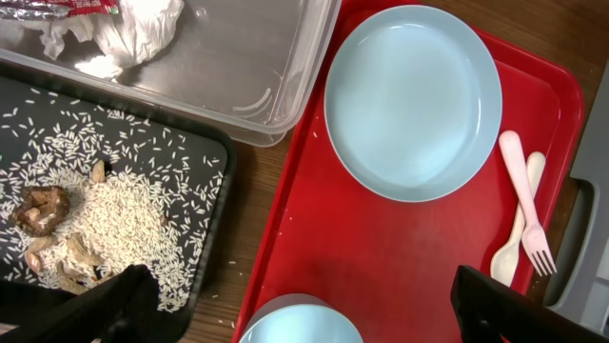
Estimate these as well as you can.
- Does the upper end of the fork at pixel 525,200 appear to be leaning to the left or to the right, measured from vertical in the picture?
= Left.
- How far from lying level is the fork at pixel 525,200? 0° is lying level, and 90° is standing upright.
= 5°.
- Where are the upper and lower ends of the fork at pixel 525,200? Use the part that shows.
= 507,131 and 545,275
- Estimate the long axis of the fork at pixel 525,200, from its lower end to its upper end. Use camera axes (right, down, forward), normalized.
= [-0.29, -0.96, -0.04]
